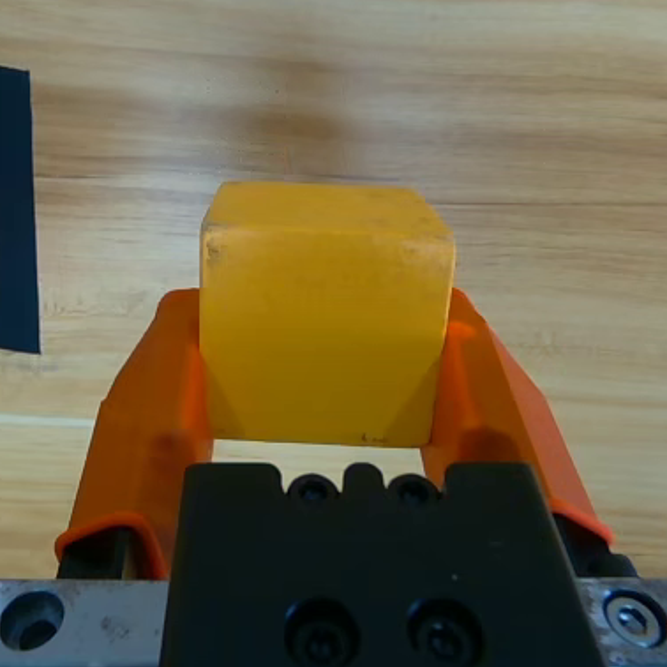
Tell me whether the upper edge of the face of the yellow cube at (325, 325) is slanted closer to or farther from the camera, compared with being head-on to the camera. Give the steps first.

Normal (right, down, forward): [0.06, 0.41, -0.91]
Result: Closer

